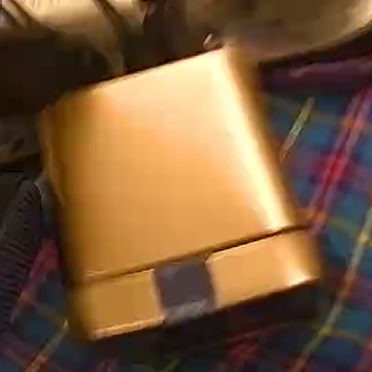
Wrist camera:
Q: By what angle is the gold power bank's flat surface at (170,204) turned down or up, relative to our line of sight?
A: 18 deg up
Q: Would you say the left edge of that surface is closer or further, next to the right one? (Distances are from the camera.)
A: further
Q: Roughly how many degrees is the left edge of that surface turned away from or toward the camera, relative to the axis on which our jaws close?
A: 9 deg away
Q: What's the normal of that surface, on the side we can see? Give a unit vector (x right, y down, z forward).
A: (-0.18, -0.33, -0.93)
